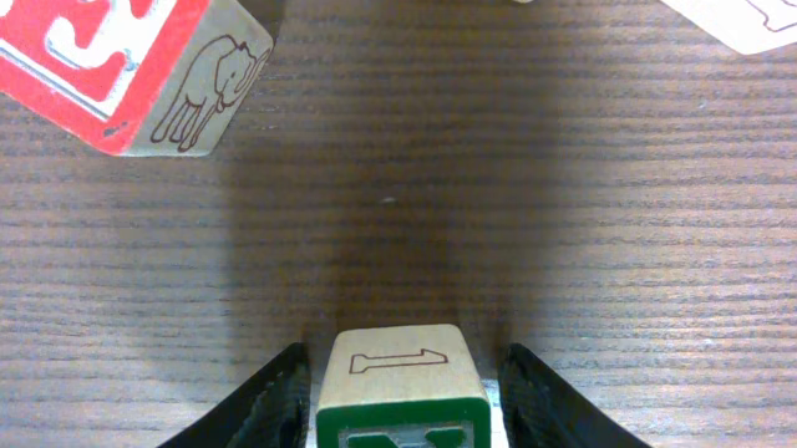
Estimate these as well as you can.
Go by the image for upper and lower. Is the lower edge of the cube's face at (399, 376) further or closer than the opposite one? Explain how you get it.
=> Normal (right, down, forward): (-0.04, -0.98, -0.20)
Result: closer
